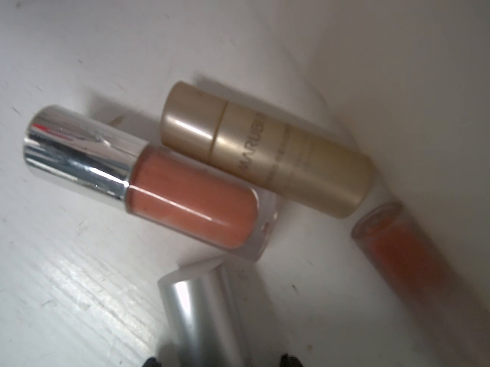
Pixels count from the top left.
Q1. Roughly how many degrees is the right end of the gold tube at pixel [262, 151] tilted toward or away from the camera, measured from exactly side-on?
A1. 3° away from the camera

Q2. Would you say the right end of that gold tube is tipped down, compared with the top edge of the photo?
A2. Yes

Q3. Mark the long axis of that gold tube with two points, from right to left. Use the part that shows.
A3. [363, 198] and [164, 106]

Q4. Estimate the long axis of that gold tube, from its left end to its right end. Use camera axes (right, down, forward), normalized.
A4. [0.92, 0.40, 0.04]

